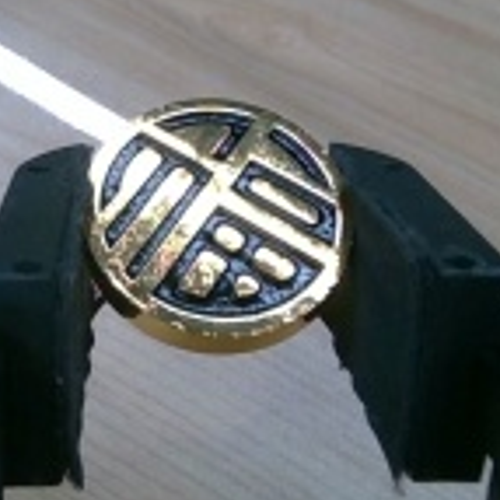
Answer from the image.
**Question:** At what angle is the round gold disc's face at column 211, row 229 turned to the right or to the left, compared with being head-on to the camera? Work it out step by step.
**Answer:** Normal (right, down, forward): [0.06, -0.43, -0.90]
Result: 1 deg right.

